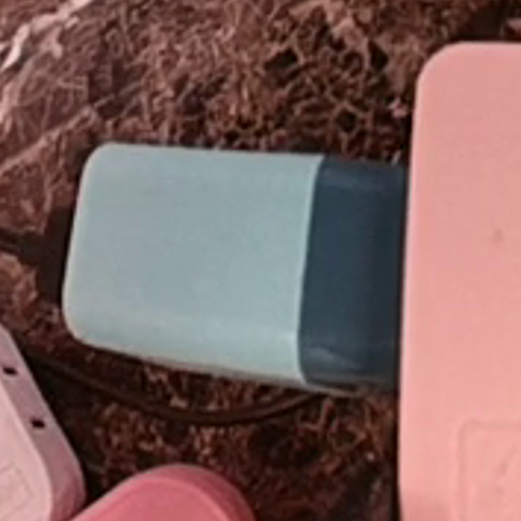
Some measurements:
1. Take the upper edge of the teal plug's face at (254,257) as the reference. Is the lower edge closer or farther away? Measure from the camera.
closer
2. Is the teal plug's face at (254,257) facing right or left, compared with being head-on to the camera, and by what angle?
left by 20 degrees
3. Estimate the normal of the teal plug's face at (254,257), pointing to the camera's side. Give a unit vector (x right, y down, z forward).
(-0.34, -0.20, -0.92)
